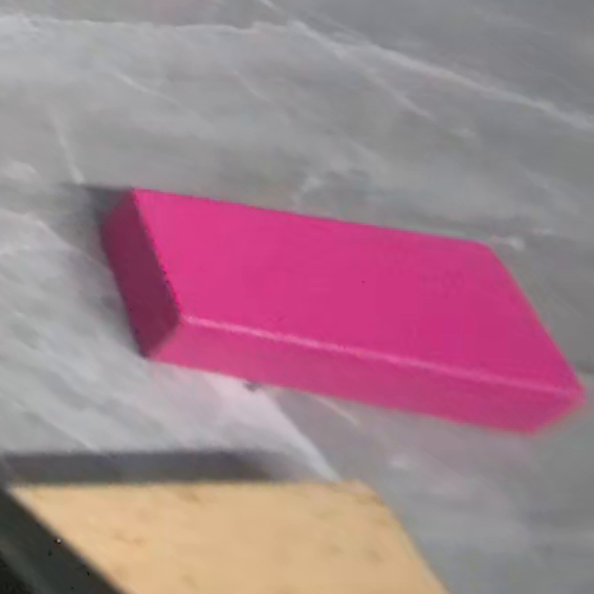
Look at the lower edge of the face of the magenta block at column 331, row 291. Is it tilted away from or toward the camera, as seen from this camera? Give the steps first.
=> Normal (right, down, forward): [0.47, -0.55, -0.69]
Result: toward
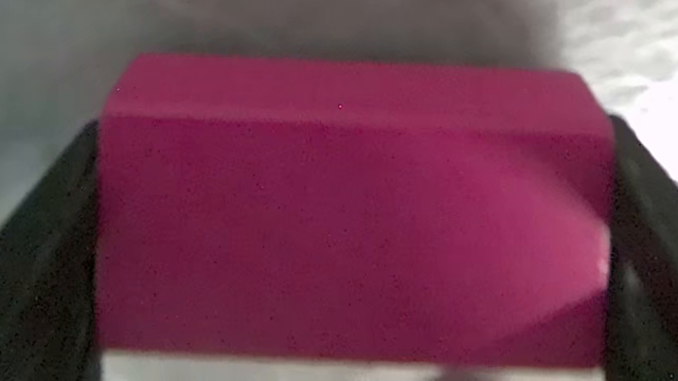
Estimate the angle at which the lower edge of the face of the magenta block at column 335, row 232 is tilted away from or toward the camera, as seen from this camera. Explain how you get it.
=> Normal (right, down, forward): [-0.04, 0.50, -0.87]
Result: 32° away
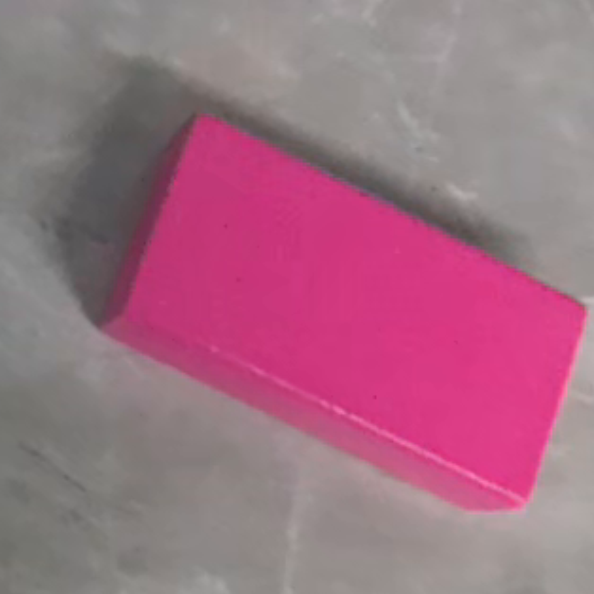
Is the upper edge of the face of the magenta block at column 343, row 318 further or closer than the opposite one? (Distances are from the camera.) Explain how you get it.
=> Normal (right, down, forward): [0.32, -0.16, -0.93]
Result: further
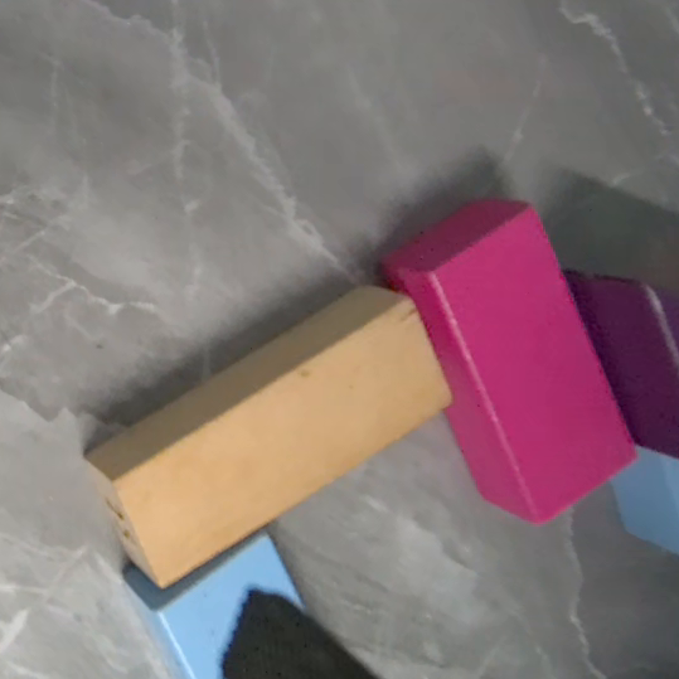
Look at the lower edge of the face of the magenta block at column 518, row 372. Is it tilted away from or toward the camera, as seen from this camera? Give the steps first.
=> Normal (right, down, forward): [0.59, 0.20, -0.78]
Result: away
